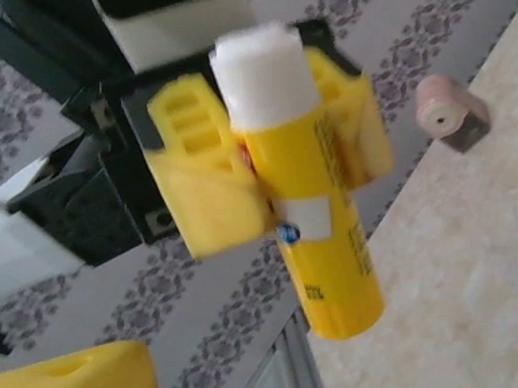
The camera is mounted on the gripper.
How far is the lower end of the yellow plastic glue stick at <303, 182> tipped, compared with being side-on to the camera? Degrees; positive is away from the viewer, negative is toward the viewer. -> 23
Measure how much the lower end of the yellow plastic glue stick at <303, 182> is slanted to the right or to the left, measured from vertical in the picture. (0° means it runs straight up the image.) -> 19 deg to the right.
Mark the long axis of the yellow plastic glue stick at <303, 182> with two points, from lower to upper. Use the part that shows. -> <355, 334> and <250, 27>
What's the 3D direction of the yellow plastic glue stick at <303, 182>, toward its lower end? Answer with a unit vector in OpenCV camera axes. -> [0.33, 0.87, 0.36]
